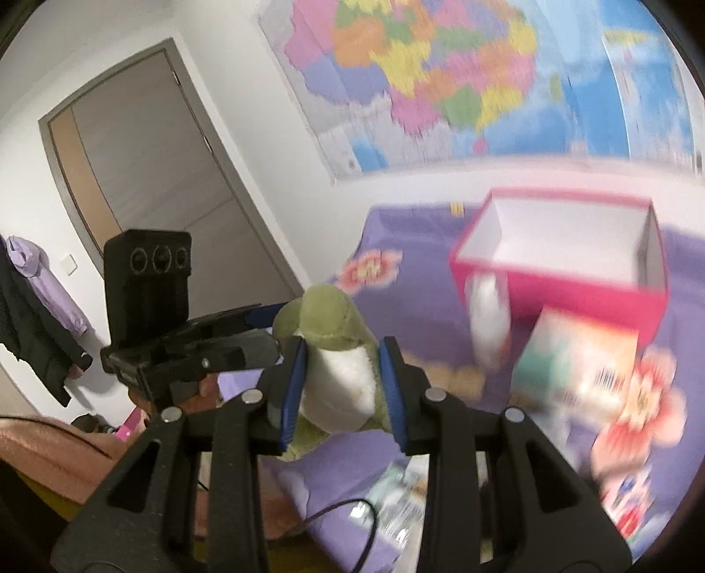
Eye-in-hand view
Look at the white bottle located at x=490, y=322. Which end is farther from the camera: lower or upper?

lower

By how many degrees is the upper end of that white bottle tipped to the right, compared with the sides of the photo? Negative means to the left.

-5

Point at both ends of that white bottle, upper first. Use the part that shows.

x=484, y=273 and x=492, y=371

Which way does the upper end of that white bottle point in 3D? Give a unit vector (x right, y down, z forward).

[-0.32, -0.89, -0.34]

